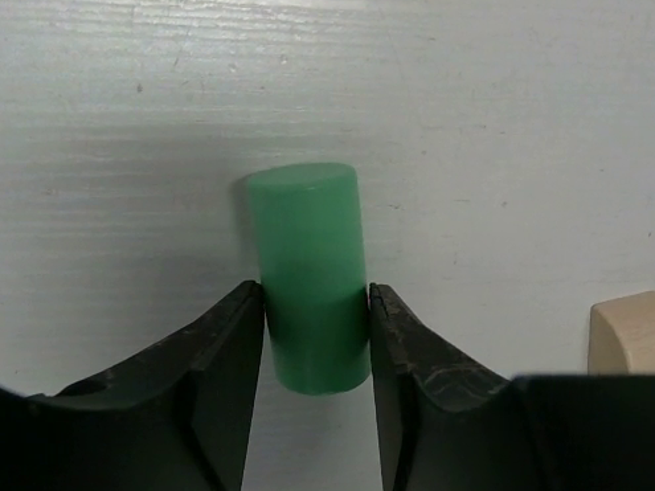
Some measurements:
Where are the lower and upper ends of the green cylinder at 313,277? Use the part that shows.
325,393 and 301,164
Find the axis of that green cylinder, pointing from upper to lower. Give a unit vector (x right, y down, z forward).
x=0.09, y=0.95, z=0.29
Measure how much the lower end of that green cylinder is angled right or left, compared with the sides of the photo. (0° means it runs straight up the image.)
6 degrees right
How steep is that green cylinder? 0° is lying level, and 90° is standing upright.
2 degrees
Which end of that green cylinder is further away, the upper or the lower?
lower
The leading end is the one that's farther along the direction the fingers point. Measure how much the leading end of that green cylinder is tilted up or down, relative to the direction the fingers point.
55 degrees up
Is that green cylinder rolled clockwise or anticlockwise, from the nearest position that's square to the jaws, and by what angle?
6 degrees anticlockwise
